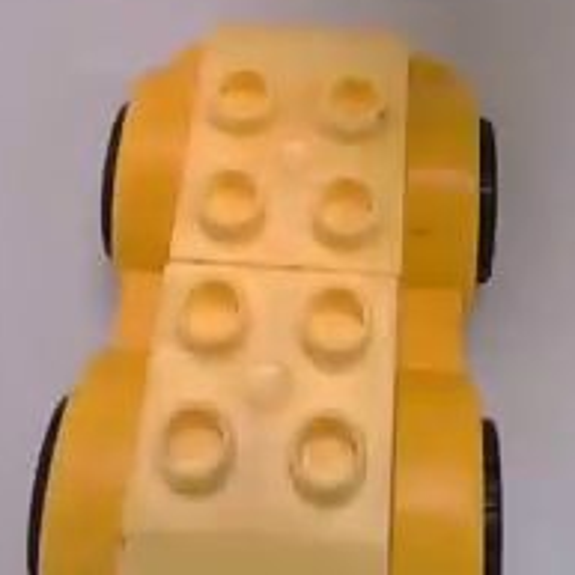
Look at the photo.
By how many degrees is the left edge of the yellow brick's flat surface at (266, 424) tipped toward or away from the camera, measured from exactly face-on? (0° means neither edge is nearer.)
away from the camera by 4 degrees
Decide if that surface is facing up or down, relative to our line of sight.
up
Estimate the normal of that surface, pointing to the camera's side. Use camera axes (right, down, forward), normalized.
[-0.06, -0.37, -0.93]
